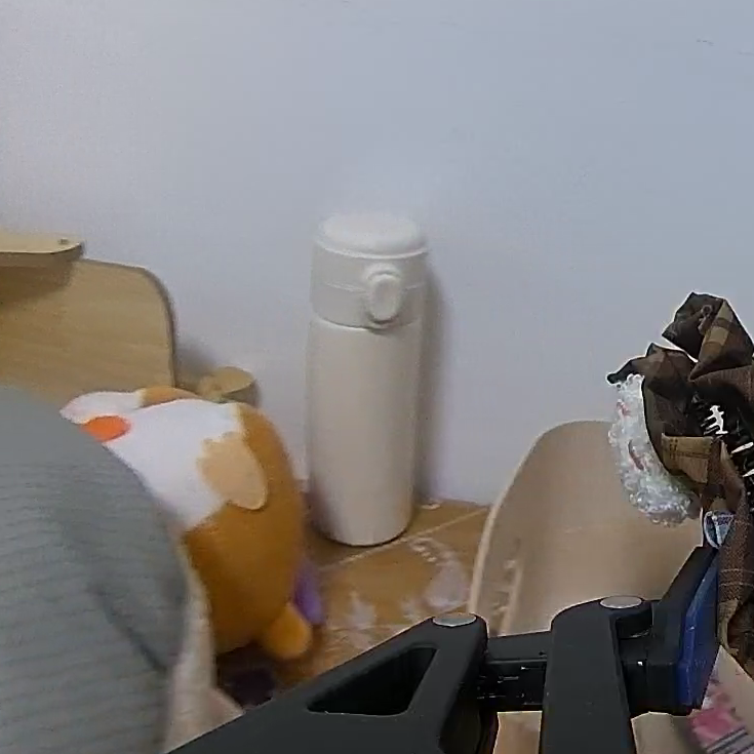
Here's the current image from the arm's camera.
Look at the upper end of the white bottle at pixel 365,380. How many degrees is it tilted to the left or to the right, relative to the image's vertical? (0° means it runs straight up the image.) 2° to the right
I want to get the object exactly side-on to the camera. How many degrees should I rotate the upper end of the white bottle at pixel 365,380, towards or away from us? turn it 29° away from us
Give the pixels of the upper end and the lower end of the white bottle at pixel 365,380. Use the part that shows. 379,214 and 364,546
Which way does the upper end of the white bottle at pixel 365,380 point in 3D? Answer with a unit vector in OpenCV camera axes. x=0.05, y=-0.89, z=-0.46
